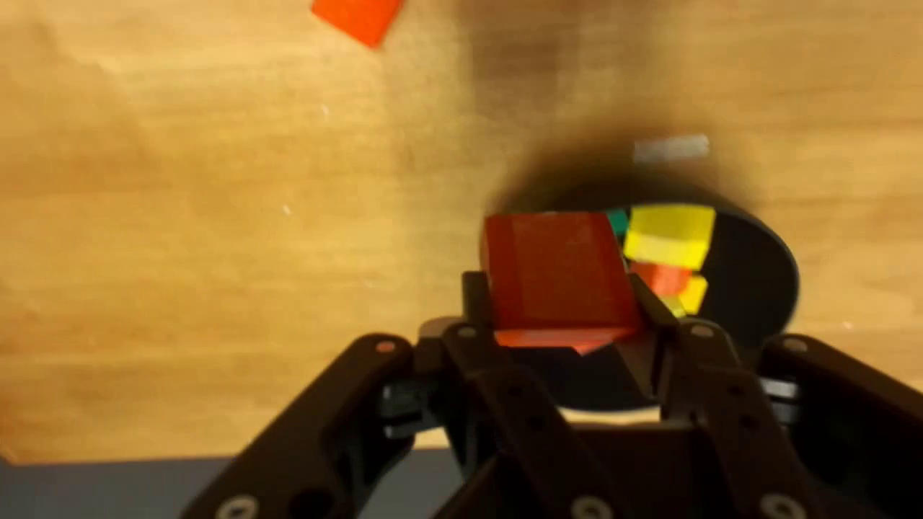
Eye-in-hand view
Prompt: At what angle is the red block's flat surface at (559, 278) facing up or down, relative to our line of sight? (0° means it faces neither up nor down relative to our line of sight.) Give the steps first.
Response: Normal (right, down, forward): x=0.00, y=-0.66, z=-0.75
Result: Up by 39 deg.

